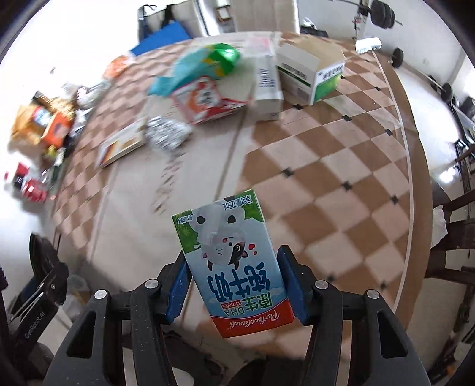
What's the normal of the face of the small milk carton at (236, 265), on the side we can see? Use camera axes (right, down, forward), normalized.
[-0.05, -0.20, -0.98]

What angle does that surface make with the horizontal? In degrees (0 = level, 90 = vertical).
11°

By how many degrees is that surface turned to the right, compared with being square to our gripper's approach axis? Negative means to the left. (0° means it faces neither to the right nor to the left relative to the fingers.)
-4

